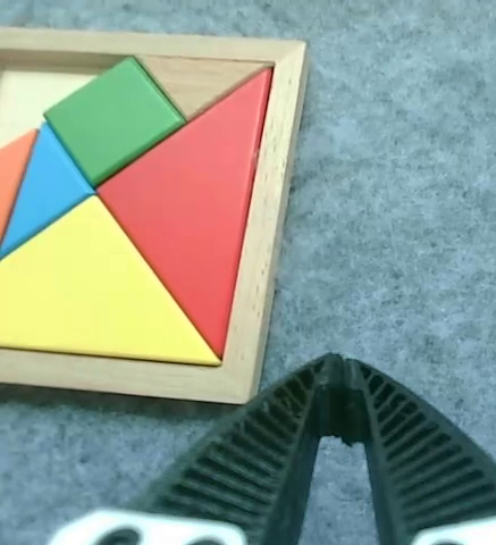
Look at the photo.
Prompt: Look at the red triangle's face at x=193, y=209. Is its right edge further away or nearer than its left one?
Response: Nearer.

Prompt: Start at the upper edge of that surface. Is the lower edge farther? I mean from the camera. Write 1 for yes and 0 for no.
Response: 0

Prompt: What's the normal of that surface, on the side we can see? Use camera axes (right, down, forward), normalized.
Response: x=-0.24, y=-0.28, z=-0.93

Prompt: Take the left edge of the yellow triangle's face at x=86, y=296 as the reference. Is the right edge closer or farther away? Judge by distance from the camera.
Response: Closer.

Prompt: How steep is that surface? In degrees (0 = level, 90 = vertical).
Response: 1 degree.

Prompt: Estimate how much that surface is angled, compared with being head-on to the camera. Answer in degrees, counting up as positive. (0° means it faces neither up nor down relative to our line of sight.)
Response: 15

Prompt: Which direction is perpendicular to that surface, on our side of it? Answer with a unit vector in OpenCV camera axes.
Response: x=-0.26, y=-0.27, z=-0.93

